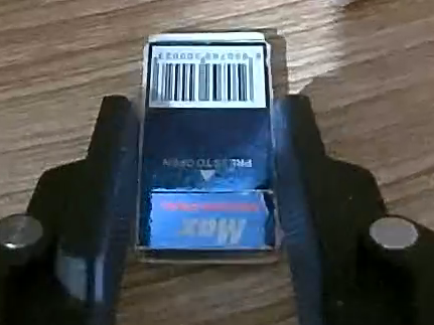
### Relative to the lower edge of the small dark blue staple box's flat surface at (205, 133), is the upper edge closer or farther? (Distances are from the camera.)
farther

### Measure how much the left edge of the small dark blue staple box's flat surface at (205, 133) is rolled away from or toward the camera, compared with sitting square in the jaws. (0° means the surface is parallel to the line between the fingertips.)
away by 2 degrees

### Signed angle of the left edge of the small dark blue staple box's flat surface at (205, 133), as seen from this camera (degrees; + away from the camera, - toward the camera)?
1

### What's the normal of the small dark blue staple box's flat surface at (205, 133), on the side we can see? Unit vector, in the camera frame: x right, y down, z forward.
(0.00, -0.34, -0.94)

